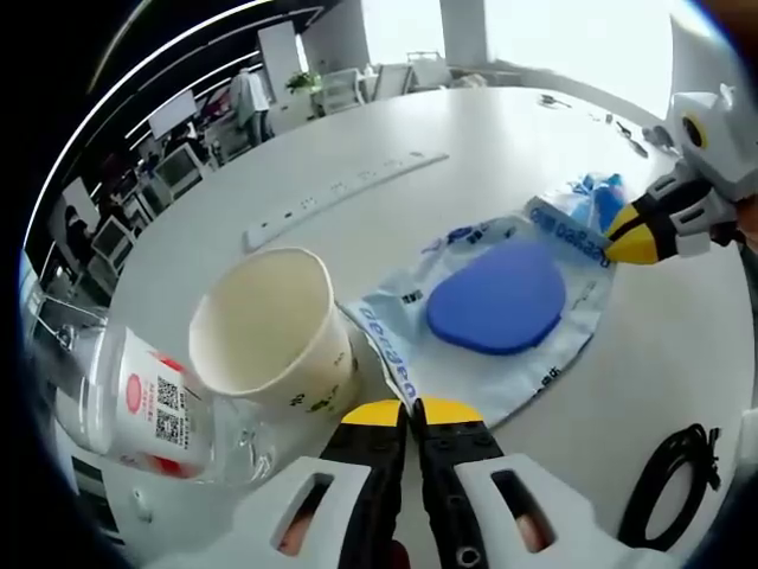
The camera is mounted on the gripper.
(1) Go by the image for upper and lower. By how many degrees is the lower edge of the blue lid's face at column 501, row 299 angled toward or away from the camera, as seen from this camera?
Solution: Toward by 37 deg.
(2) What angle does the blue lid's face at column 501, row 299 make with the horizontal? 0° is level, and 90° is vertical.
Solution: 1 deg.
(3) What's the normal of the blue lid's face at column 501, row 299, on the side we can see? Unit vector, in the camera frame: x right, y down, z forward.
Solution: x=-0.19, y=-0.64, z=-0.75
